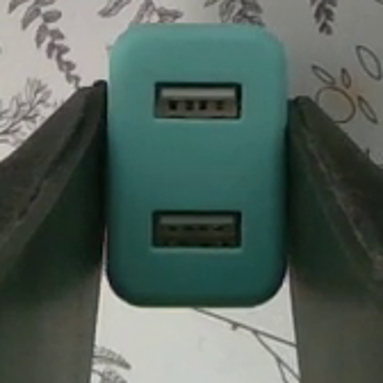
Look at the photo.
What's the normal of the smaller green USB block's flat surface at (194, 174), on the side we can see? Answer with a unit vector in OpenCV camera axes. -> (0.05, 0.16, -0.99)
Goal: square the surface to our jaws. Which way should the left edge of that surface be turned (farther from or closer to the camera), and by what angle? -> turn it farther from the camera by 4°
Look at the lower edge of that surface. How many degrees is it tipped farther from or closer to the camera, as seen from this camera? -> farther by 8°
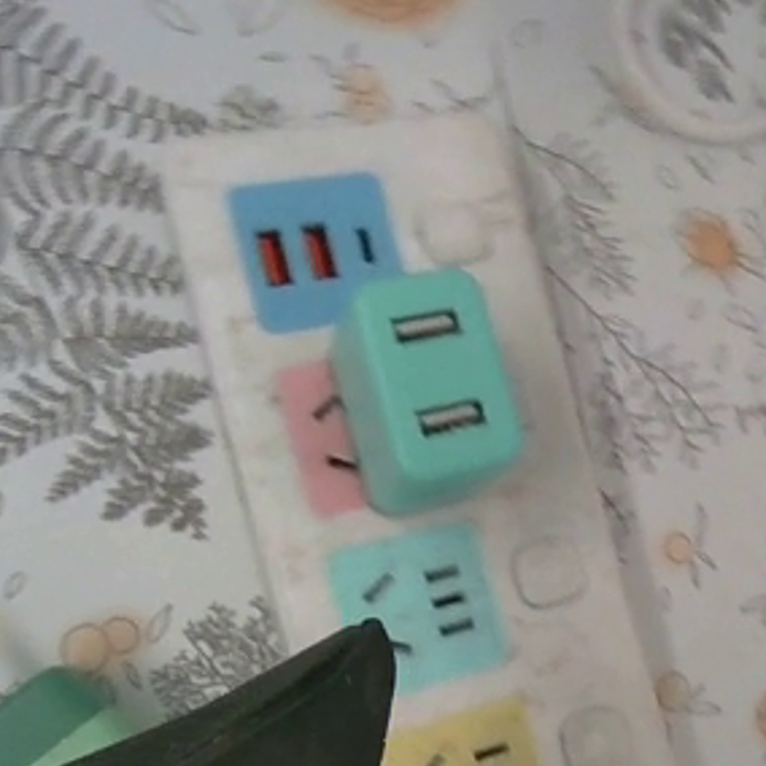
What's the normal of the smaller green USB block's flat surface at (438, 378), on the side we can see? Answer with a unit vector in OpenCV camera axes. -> (0.14, -0.24, -0.96)
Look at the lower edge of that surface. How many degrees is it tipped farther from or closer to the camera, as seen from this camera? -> closer by 14°
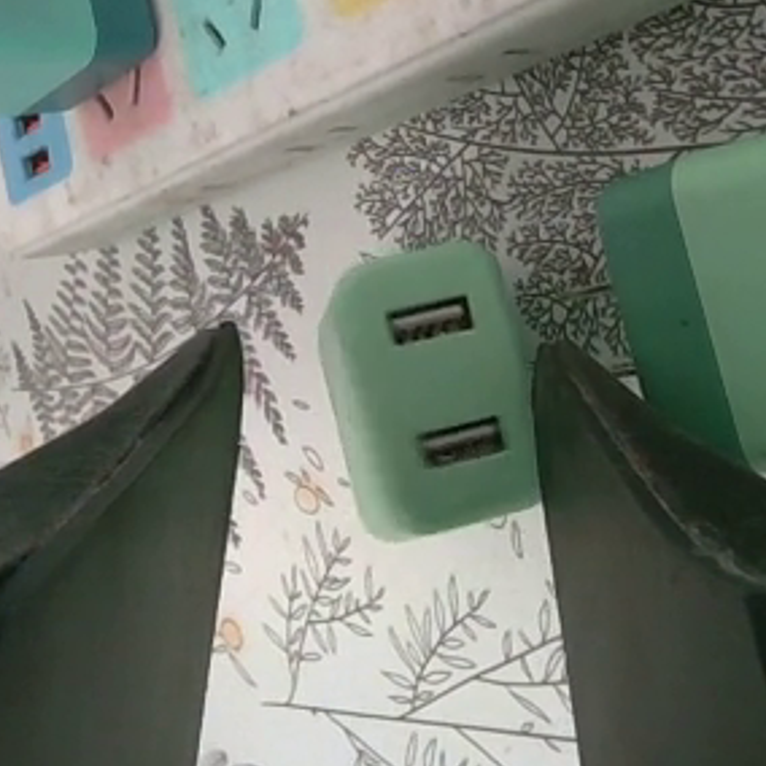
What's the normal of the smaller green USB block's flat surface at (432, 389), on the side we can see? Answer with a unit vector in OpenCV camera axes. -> (0.13, 0.01, -0.99)
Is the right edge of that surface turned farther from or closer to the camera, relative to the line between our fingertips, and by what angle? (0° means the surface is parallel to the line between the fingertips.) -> farther by 9°
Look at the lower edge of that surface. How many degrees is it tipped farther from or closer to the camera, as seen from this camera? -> farther by 1°
